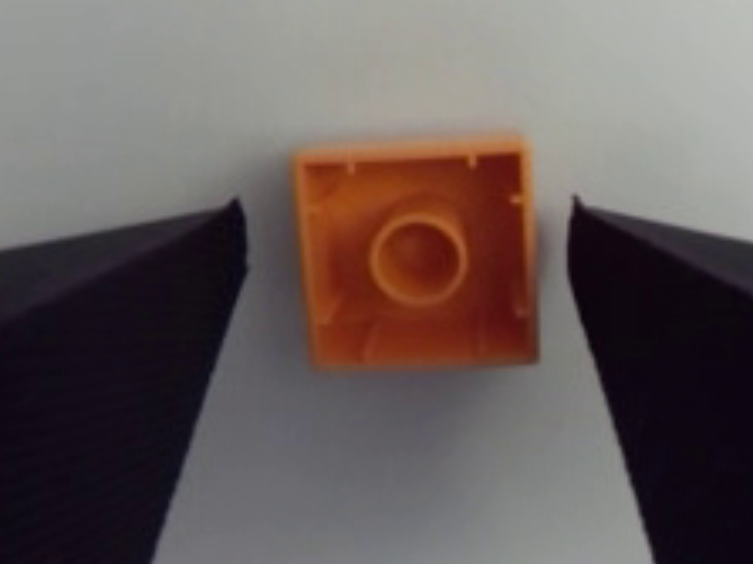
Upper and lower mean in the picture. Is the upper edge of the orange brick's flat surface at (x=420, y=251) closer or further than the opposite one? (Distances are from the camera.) Closer
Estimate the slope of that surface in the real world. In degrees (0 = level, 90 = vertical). 1 degree
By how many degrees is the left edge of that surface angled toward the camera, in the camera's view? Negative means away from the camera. -4
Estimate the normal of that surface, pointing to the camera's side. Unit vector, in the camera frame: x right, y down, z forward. [-0.12, 0.30, -0.94]
